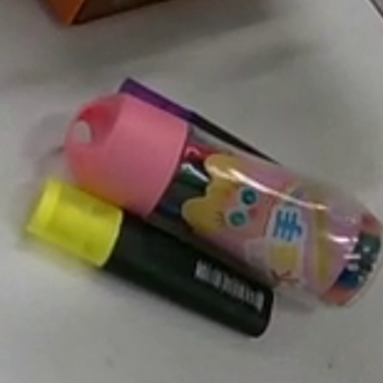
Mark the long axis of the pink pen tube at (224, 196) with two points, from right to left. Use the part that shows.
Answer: (375, 272) and (73, 122)
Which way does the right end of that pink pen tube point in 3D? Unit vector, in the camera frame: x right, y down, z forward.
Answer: (0.88, 0.43, 0.17)
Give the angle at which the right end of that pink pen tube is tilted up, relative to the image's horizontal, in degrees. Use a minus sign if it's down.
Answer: -26
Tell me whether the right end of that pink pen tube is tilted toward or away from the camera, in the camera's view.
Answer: Away from the camera.
